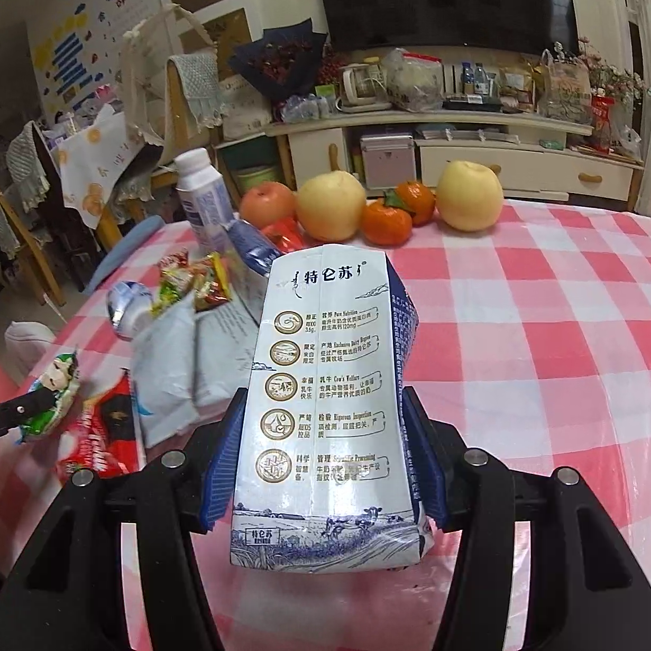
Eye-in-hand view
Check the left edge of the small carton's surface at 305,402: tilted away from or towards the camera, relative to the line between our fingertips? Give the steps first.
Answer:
Normal (right, down, forward): (-0.16, -0.60, -0.78)
Line between the fingertips: (1.00, 0.00, -0.01)
Result: away
